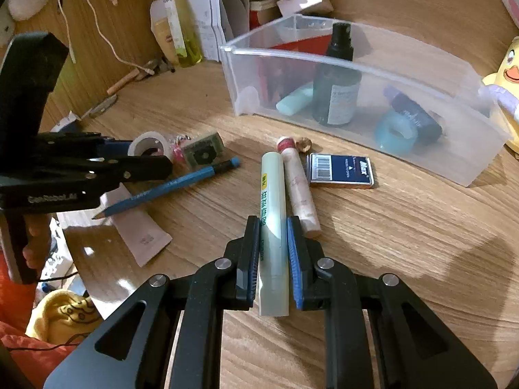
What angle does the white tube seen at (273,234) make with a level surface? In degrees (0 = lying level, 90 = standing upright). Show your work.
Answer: Ends: upper (273,151); lower (273,316)
Axis, lower to upper (right, down, forward): x=0.04, y=-0.86, z=0.51
Up: x=-0.13, y=-0.53, z=-0.84
Result: 1°
